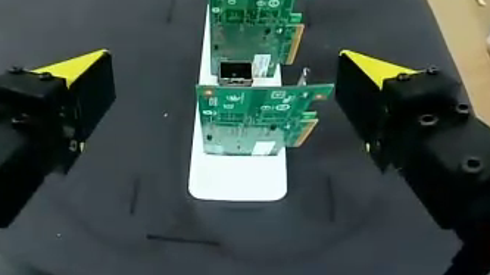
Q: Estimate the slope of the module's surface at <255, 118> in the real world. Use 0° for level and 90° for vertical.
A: 90°.
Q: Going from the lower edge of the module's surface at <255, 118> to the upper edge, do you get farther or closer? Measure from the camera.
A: Closer.
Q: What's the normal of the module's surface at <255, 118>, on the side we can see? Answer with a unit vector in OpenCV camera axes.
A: [-0.02, 0.94, -0.33]
